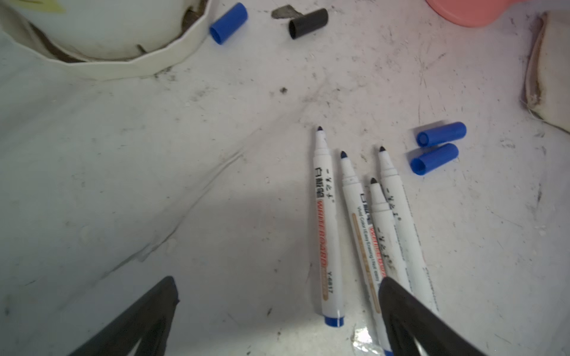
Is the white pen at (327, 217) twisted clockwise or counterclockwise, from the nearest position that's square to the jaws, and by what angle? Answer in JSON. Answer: {"direction": "CCW", "degrees": 1}
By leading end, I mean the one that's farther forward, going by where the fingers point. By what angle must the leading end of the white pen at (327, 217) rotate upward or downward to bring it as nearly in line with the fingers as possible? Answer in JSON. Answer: {"turn": "down", "degrees": 48}
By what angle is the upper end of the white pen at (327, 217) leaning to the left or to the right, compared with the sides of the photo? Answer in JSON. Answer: {"direction": "left", "degrees": 4}
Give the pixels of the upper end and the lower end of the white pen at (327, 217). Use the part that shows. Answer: (320, 126) and (335, 327)
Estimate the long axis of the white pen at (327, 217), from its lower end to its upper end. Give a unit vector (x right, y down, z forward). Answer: (-0.03, -0.97, 0.25)
